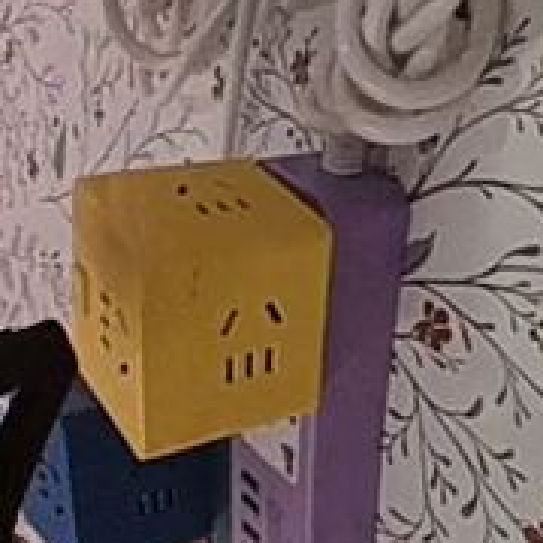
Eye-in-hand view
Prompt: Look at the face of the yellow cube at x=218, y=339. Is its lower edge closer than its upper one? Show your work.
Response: Normal (right, down, forward): [0.45, 0.40, -0.80]
Result: No

